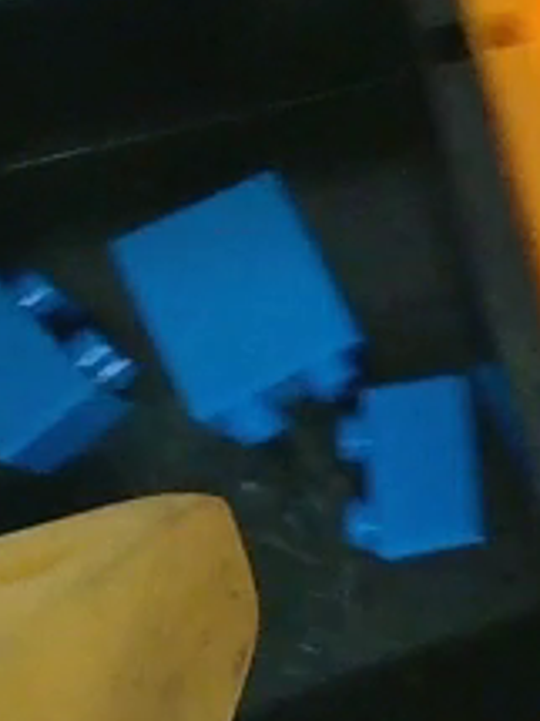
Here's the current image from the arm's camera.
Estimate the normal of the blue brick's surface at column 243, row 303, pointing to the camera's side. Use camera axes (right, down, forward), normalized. (-0.17, -0.13, -0.98)
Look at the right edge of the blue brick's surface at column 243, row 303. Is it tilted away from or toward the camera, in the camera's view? toward
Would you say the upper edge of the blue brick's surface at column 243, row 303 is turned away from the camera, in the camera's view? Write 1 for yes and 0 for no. 1
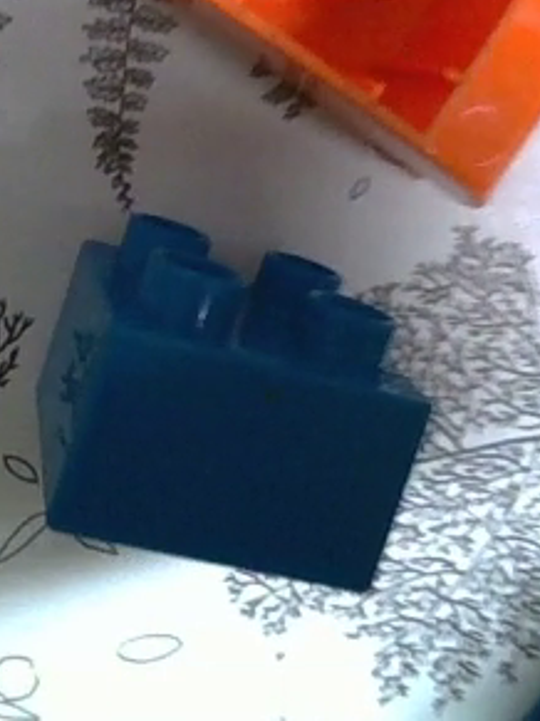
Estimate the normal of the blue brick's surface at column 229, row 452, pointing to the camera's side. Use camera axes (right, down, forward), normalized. (0.23, 0.37, -0.90)
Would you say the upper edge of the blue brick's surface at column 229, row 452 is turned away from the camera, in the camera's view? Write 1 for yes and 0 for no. 0
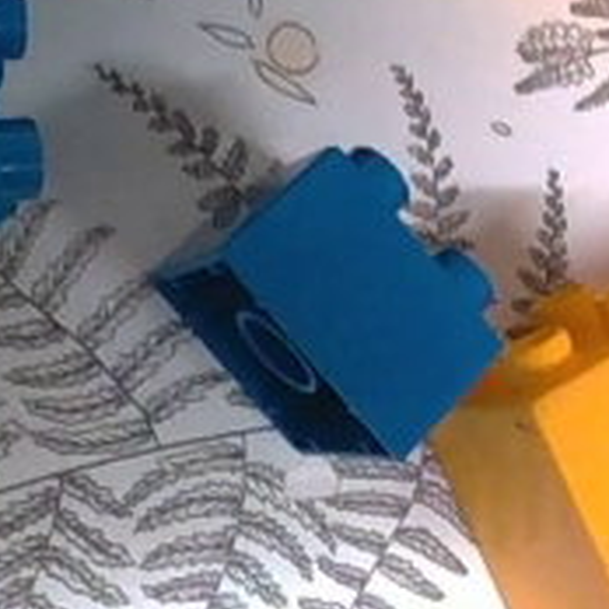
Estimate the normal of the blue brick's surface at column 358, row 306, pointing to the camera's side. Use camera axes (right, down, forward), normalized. (0.35, -0.07, -0.93)
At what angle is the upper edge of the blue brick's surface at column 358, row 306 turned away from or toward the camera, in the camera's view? 4 deg away
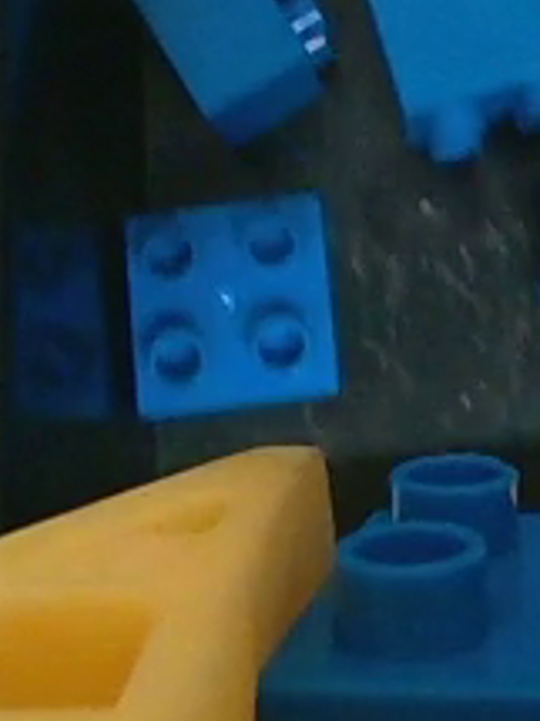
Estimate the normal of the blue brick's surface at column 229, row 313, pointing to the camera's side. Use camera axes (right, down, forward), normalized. (-0.11, 0.02, -0.99)
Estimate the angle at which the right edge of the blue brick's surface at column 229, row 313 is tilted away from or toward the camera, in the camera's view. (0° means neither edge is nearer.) 8 deg toward
